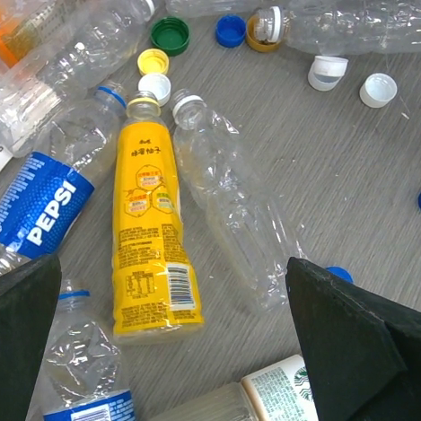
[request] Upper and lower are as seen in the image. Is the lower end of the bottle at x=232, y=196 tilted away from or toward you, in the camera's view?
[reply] Toward.
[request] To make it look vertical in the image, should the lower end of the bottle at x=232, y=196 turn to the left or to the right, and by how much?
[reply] Turn it 26° left.
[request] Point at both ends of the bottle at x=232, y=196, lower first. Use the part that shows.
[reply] x=284, y=304 and x=180, y=90
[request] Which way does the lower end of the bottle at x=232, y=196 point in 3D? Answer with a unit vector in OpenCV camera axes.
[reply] (0.36, 0.82, -0.45)
